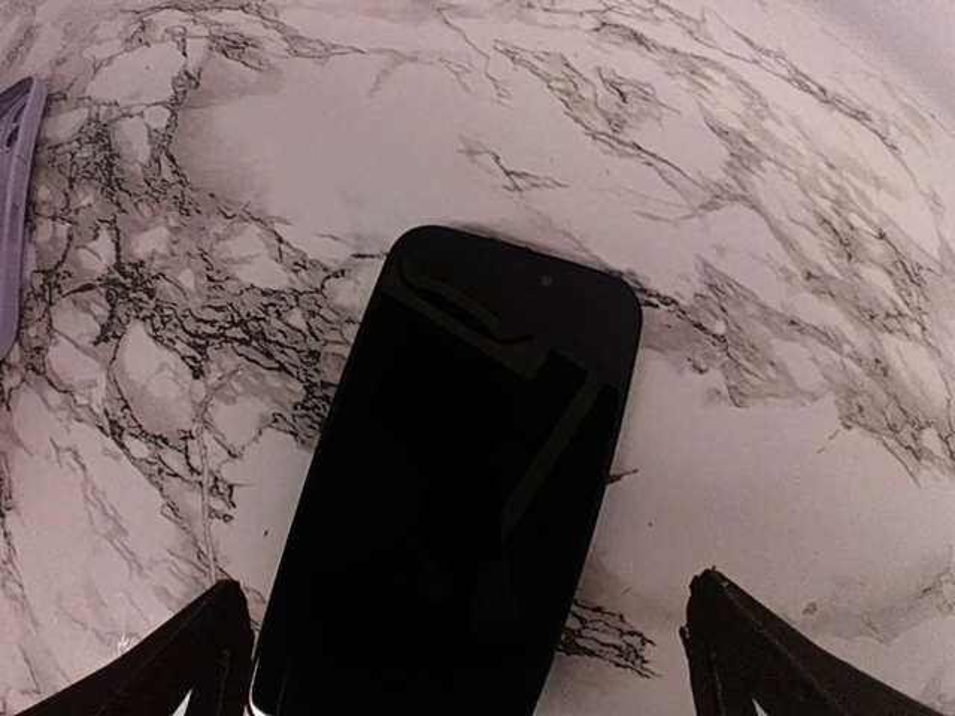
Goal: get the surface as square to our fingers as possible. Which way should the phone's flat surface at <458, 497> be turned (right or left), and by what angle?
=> turn it 1° left
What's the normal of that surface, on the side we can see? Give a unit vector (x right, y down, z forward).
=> x=0.04, y=-0.27, z=-0.96
